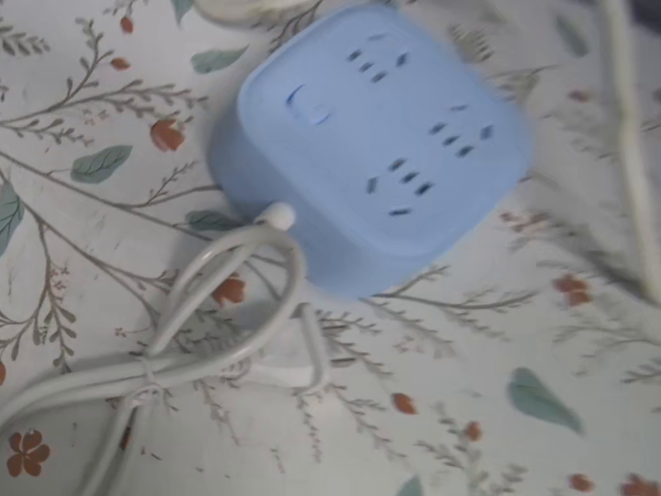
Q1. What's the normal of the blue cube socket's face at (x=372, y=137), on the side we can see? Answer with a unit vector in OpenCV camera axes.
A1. (0.51, -0.47, -0.72)

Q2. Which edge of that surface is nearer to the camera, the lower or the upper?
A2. lower

